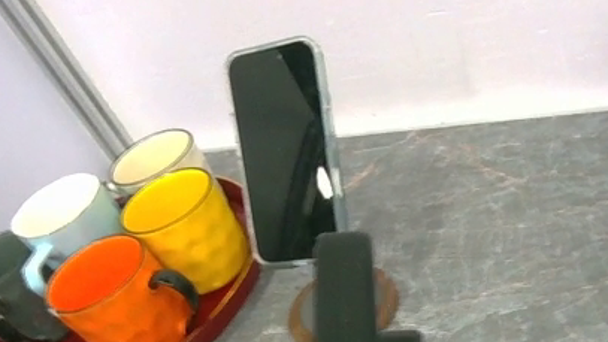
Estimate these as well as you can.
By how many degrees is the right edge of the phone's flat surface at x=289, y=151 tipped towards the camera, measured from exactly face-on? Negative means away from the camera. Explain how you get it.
Normal (right, down, forward): [-0.44, 0.01, -0.90]
Result: 28
